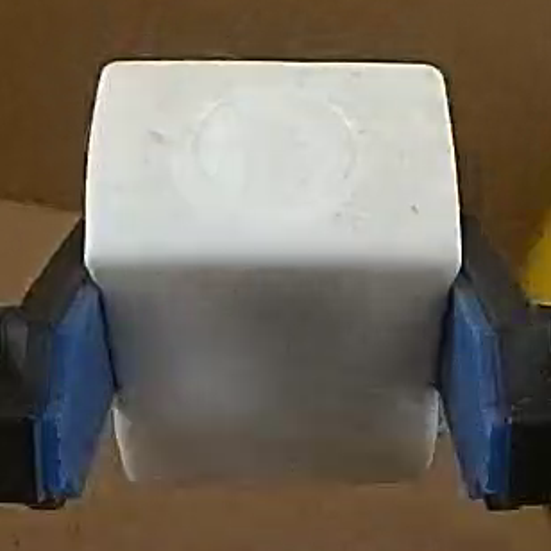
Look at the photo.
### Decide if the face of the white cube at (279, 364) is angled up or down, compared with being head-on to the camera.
down

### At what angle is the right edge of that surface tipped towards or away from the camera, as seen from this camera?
1 deg towards

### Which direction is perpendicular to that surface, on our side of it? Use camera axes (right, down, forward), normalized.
[-0.02, 0.72, -0.70]

